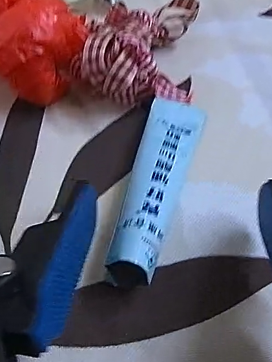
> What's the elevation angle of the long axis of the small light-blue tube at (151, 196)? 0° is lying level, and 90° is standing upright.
6 degrees.
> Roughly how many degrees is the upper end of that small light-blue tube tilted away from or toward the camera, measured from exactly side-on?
Away by 44 degrees.
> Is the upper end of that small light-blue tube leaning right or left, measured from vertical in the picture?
Right.
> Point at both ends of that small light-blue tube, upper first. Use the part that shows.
(180, 101) and (122, 289)
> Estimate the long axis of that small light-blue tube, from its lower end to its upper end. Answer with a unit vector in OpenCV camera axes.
[0.25, -0.70, 0.67]
